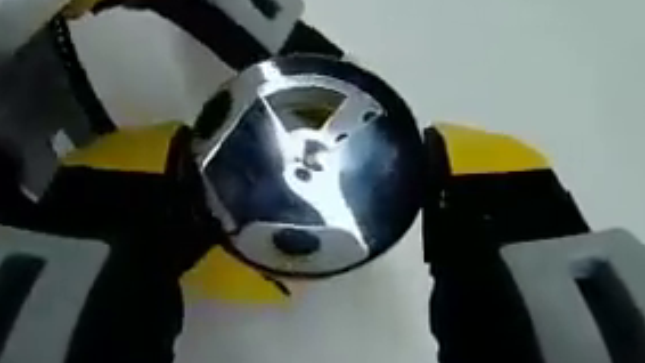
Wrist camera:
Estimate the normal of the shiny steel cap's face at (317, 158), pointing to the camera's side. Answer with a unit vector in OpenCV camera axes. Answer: [0.14, -0.17, -0.97]
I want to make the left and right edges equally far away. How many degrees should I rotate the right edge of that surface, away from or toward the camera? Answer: Turn it toward the camera by 8 deg.
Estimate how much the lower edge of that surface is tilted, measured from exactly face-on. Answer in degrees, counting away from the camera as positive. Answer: -13
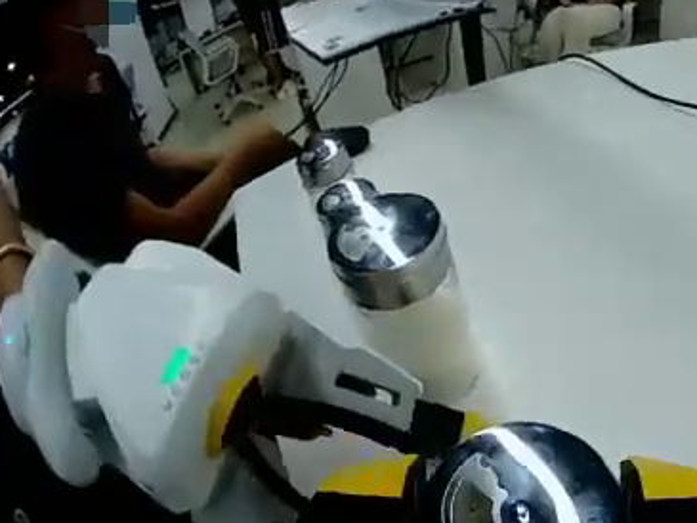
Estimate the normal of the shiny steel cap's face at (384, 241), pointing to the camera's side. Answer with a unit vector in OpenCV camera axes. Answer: [-0.34, -0.67, -0.66]
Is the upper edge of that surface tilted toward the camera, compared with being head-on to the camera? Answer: No.
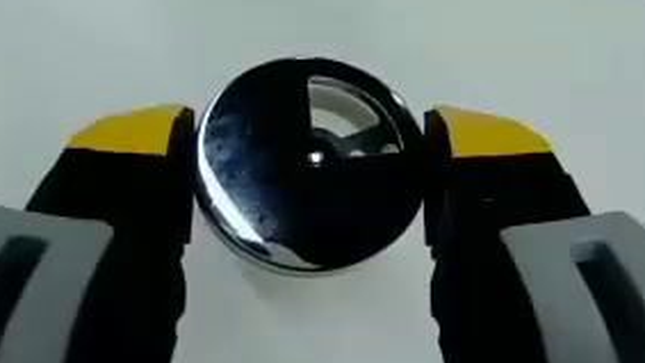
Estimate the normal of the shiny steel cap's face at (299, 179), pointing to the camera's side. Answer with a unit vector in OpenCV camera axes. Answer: [0.13, -0.33, -0.93]
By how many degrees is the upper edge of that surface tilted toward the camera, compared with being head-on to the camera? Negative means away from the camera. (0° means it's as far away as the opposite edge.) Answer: -20
